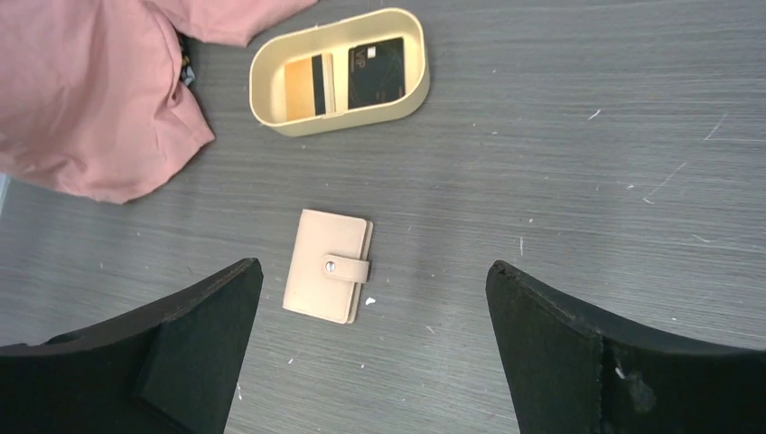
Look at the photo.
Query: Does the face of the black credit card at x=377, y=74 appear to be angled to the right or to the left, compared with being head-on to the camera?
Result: left
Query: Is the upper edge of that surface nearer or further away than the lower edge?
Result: further away
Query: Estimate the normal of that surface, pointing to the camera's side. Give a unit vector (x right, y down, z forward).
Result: [-0.28, -0.15, -0.95]
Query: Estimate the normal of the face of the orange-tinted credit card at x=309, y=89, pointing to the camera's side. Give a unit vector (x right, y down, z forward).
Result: [-0.27, -0.15, -0.95]
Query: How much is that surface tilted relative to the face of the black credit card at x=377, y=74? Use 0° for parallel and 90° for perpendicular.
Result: 0°
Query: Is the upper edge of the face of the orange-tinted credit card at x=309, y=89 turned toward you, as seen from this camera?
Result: no
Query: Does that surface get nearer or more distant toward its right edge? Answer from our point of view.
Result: nearer
